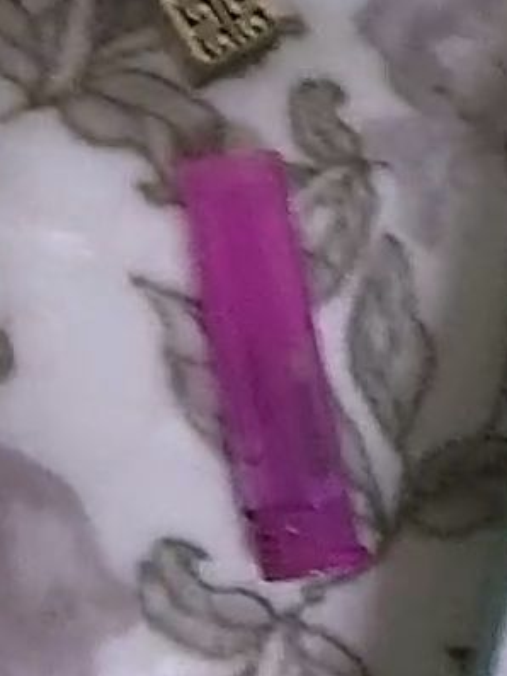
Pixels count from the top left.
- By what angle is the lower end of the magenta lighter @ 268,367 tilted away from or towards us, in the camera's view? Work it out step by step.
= Ends: lower 312,580; upper 227,152
Axis, upper to lower (right, down, forward): x=0.18, y=0.98, z=-0.06
Result: 2° towards
